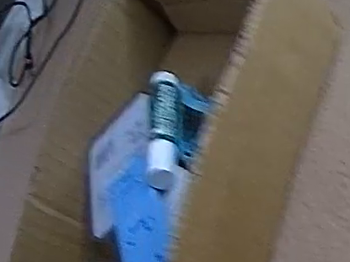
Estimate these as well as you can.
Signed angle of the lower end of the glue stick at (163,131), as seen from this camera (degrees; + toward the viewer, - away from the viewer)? 43
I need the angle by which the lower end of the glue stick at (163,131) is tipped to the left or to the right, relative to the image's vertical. To the left by 3 degrees.
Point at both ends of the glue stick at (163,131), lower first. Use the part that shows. (162,191) and (168,71)
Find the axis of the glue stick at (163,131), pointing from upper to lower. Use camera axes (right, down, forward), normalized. x=-0.03, y=0.74, z=-0.67
